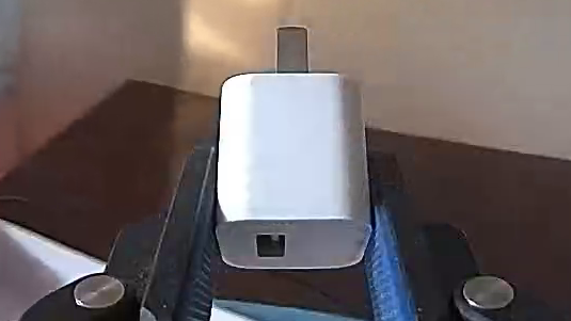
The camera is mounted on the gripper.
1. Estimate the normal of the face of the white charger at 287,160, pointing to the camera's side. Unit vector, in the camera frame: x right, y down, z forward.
x=-0.08, y=-0.44, z=-0.89
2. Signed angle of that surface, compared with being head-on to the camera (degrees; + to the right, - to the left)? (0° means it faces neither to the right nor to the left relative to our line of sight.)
-5
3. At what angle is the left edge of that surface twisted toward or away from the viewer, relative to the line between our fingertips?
5 degrees away from the viewer.
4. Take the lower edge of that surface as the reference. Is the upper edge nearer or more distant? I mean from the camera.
More distant.
